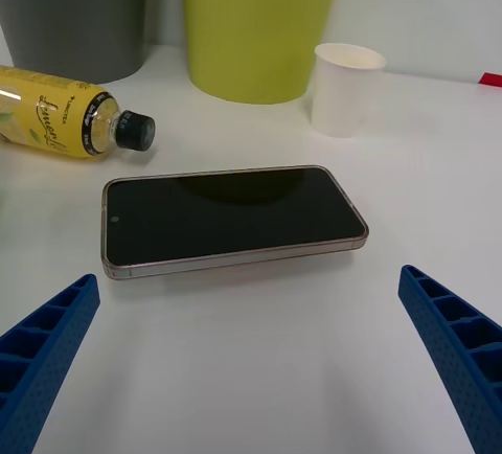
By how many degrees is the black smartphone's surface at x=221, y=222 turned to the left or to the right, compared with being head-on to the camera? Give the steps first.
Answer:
Normal (right, down, forward): [0.11, -0.73, -0.67]
Result: Right by 6 deg
